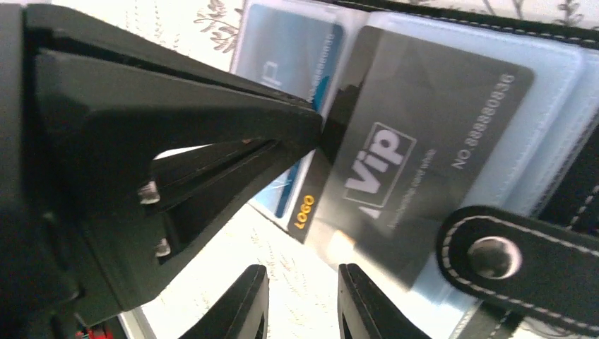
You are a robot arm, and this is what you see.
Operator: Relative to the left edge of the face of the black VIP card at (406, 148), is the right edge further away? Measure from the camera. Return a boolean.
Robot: False
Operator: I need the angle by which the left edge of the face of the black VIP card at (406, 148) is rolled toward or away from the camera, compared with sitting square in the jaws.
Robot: 37° away
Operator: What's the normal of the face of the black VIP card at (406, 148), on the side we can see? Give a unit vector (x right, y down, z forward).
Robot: x=-0.63, y=0.06, z=-0.78
